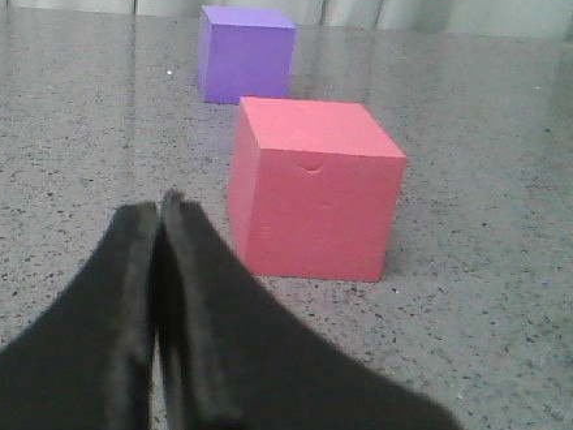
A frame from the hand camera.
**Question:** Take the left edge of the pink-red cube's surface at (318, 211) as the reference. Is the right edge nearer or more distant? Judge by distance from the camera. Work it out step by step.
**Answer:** Normal (right, down, forward): (0.16, 0.52, -0.84)
Result: More distant.

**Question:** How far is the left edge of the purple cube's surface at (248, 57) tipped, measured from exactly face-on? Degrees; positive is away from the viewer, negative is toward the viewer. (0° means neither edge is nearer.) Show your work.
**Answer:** Normal (right, down, forward): (0.25, 0.53, -0.81)
Result: -13

